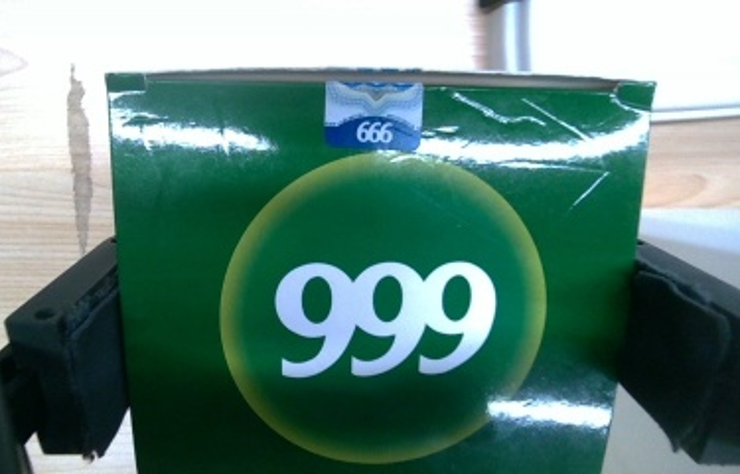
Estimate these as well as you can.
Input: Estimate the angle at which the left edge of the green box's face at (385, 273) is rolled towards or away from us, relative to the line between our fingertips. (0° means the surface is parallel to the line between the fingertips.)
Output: 3° towards
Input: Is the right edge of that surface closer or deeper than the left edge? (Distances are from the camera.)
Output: deeper
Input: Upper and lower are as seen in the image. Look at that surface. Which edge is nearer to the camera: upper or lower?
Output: upper
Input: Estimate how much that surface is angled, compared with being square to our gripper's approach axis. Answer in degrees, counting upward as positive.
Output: 8
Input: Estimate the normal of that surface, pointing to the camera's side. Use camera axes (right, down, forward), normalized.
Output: (0.16, 0.17, -0.97)
